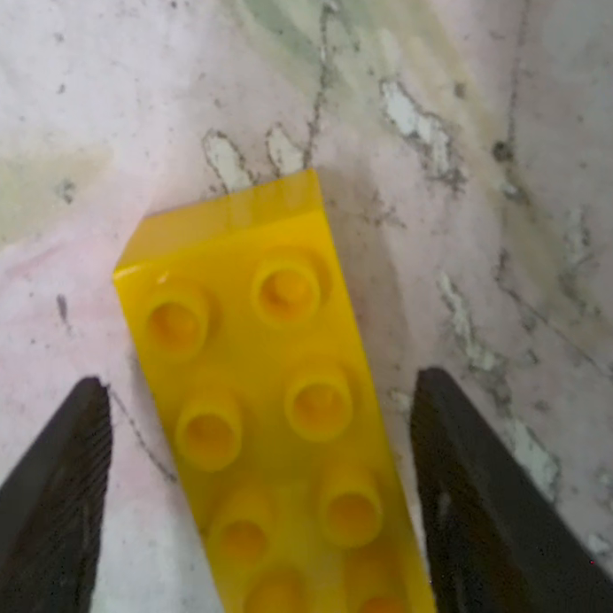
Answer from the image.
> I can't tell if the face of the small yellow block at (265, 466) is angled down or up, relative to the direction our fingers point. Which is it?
Up
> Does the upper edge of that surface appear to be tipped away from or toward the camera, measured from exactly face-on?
Toward
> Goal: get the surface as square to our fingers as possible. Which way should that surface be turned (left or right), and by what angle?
Turn it 1° right
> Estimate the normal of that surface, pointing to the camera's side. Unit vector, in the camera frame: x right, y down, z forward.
x=0.06, y=0.47, z=-0.88
